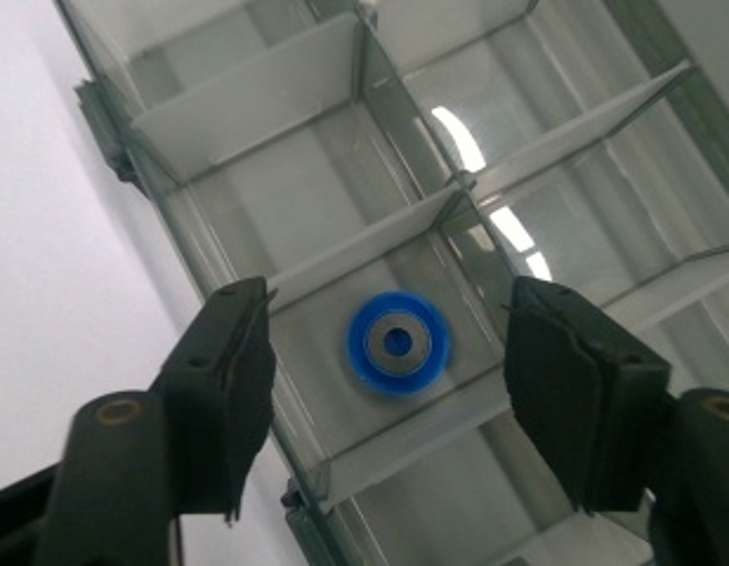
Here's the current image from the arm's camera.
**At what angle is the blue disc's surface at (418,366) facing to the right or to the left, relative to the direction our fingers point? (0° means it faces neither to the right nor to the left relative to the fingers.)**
2 degrees right

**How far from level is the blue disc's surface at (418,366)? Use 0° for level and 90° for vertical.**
2 degrees

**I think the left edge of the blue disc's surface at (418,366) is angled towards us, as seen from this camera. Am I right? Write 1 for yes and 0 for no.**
1

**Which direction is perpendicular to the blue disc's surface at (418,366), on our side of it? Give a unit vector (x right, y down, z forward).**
x=0.07, y=-0.14, z=-0.99

